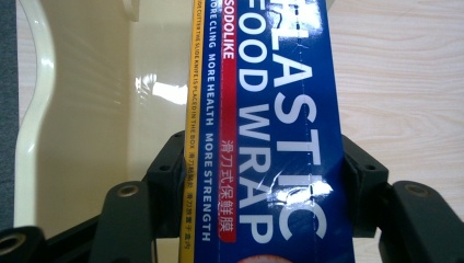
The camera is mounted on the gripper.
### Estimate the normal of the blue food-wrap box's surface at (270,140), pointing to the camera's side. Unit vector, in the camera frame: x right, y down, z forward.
(0.04, -0.27, -0.96)

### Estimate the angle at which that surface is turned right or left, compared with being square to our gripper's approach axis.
right by 3°

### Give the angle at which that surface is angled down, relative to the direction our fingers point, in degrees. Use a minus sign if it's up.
-33

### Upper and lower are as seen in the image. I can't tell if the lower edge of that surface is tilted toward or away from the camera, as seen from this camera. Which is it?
toward

